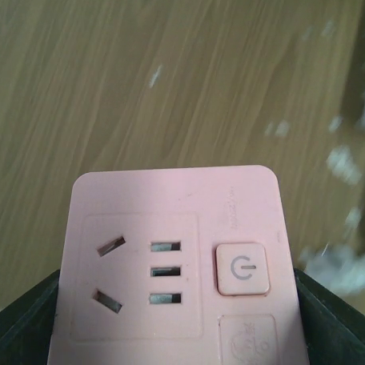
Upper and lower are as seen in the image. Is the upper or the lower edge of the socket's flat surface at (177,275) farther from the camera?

upper

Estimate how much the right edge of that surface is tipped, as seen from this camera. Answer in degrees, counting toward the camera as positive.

3

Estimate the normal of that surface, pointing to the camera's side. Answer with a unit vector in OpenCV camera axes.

[-0.03, -0.45, -0.89]

